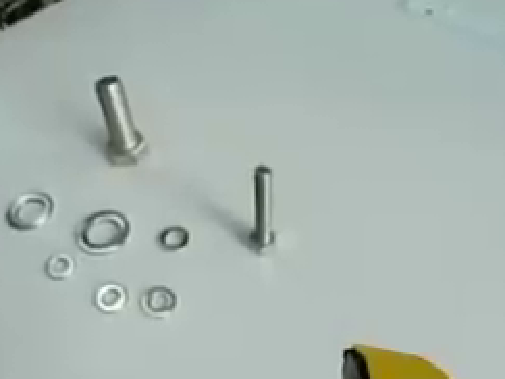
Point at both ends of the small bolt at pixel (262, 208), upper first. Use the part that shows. (262, 165) and (261, 250)
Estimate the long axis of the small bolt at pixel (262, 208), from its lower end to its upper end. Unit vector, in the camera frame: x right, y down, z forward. (-0.01, -0.70, -0.71)
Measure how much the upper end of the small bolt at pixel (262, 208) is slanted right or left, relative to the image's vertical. 1 degree right.
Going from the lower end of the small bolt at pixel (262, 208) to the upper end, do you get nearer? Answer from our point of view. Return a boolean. True
